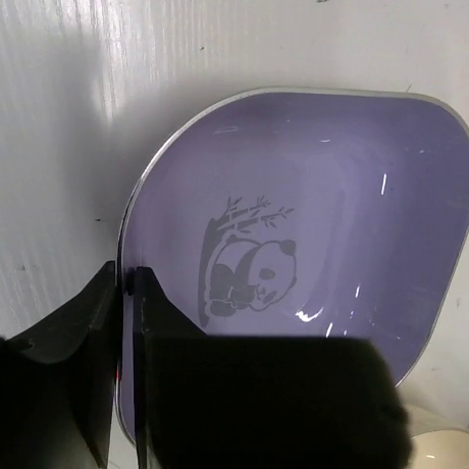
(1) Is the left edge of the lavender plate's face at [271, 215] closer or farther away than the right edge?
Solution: closer
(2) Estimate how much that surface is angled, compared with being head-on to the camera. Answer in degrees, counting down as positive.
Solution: 23
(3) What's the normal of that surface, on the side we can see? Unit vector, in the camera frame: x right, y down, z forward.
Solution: [0.41, 0.38, -0.83]
